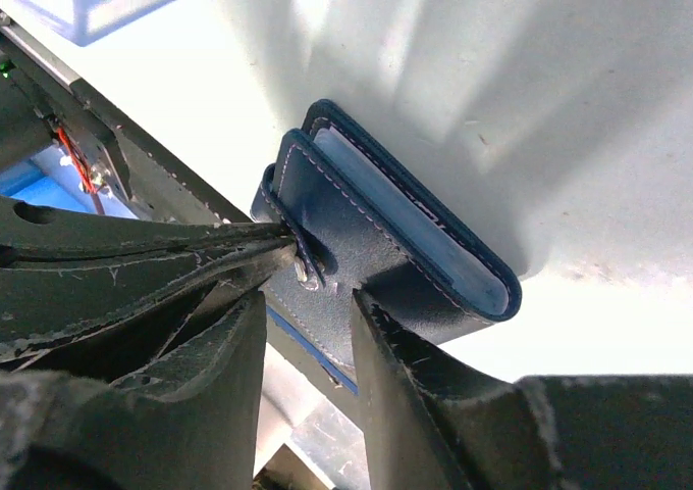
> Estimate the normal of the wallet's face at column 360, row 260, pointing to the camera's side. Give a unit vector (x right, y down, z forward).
[-0.65, 0.55, -0.52]
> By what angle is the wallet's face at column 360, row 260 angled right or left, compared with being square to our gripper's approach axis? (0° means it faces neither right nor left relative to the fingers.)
44° left
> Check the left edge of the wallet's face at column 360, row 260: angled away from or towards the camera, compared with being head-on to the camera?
away
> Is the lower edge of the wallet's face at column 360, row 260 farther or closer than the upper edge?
farther
